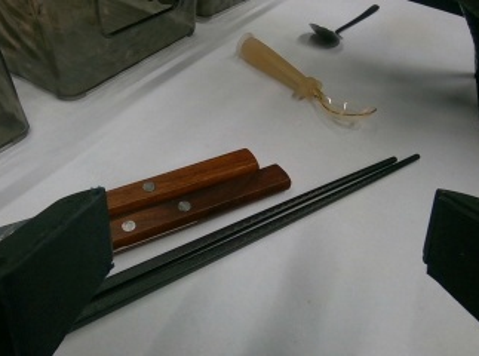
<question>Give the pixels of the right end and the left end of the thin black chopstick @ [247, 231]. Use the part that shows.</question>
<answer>[416, 152] and [68, 314]</answer>
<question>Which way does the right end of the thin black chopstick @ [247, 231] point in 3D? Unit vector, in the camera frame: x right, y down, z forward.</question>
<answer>(0.83, -0.31, 0.46)</answer>
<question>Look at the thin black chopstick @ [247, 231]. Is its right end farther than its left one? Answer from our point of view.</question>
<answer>yes</answer>
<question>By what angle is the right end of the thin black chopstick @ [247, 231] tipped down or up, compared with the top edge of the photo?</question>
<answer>25° up</answer>
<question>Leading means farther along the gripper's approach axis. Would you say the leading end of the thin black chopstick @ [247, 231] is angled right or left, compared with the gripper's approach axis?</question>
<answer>right</answer>
